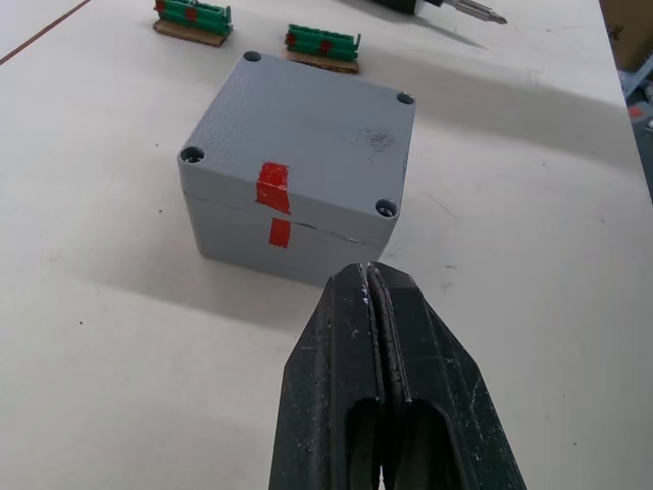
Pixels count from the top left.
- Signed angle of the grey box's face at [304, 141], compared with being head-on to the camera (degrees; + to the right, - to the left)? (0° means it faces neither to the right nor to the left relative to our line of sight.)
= 10
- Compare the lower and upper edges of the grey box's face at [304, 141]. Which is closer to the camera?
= The lower edge.
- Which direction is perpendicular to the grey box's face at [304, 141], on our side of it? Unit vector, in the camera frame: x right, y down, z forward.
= (0.15, -0.56, -0.81)
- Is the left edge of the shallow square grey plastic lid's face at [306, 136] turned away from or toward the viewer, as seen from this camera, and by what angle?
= 11° toward the viewer.
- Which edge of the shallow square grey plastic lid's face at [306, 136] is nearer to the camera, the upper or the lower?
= The lower edge.
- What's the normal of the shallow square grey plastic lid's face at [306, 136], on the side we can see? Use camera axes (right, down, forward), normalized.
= (0.15, -0.57, -0.81)
